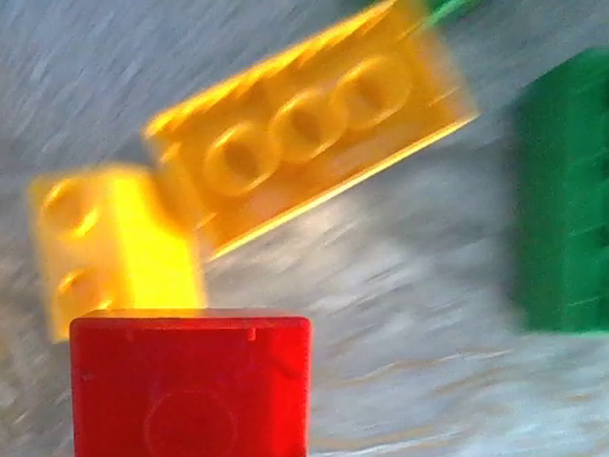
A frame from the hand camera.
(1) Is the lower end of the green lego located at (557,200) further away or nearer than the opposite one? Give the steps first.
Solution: Ends: lower (556,332); upper (558,57)
Axis, upper to lower (right, down, forward): (0.02, 0.99, -0.16)
Result: Nearer.
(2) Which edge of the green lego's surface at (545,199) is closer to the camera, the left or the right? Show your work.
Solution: Normal (right, down, forward): (-0.99, 0.00, -0.11)
Result: Right.
